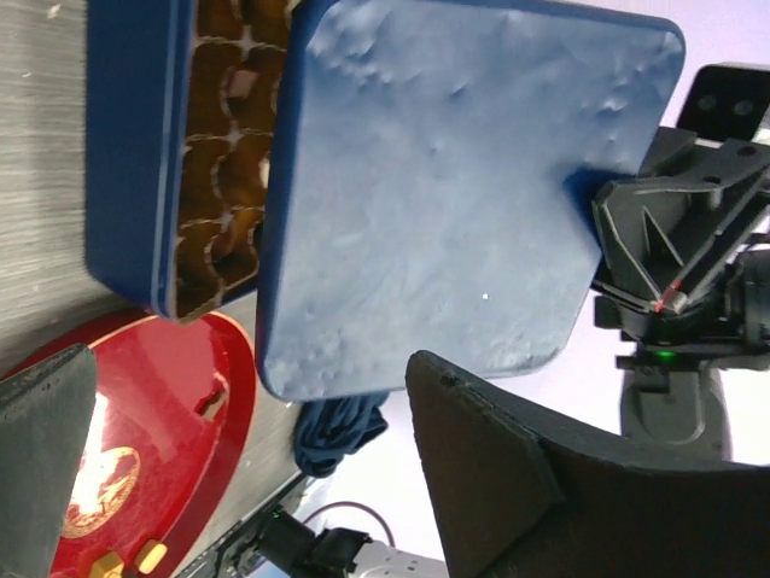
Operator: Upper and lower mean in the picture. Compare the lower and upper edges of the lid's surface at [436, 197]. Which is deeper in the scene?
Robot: Lower.
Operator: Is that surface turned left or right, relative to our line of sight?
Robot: Right.
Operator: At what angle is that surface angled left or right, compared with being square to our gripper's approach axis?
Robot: 20 degrees right.
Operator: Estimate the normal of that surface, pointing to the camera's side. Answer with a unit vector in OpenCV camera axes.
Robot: [0.51, 0.47, -0.72]
